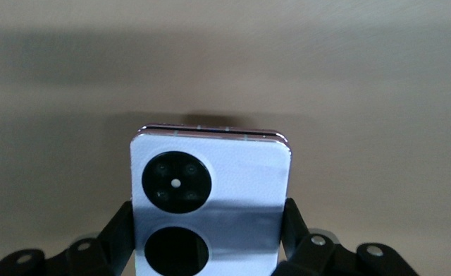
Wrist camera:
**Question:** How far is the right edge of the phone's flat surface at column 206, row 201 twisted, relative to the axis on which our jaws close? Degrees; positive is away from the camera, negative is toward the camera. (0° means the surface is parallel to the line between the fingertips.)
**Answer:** 0

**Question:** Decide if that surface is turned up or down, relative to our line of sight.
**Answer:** down

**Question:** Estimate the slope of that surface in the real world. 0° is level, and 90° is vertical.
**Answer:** 2°

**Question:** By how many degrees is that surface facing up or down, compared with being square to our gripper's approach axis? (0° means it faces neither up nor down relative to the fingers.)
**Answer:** down by 7°

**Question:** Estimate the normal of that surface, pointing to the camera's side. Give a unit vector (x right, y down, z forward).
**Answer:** (0.01, 0.34, -0.94)

